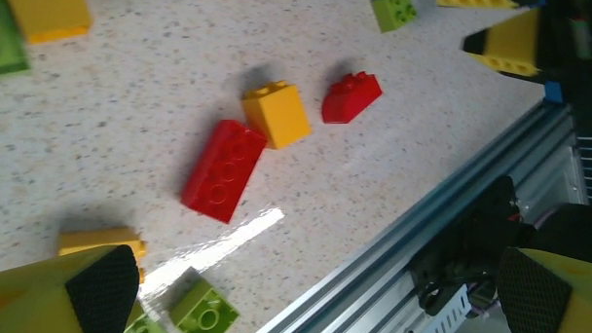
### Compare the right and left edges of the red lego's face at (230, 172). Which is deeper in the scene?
the right edge

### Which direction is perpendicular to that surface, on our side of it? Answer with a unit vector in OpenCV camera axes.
(0.46, 0.06, -0.88)

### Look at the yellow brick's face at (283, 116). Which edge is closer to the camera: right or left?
the left edge

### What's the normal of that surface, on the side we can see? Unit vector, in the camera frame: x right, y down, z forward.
(0.52, 0.10, -0.85)

